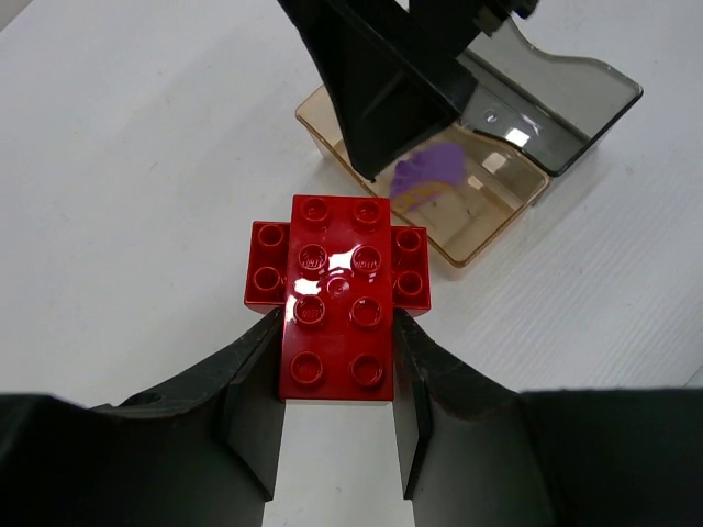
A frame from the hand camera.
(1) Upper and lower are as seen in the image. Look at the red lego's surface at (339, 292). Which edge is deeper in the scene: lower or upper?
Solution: Upper
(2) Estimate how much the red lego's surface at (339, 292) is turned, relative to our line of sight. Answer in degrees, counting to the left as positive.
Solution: 2
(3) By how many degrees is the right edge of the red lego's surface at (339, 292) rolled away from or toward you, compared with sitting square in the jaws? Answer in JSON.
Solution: {"direction": "none", "degrees": 0}
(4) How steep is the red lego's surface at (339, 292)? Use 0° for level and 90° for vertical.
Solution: 14 degrees
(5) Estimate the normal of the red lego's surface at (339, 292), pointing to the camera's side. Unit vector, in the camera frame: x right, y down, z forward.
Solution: x=-0.01, y=-0.42, z=-0.91
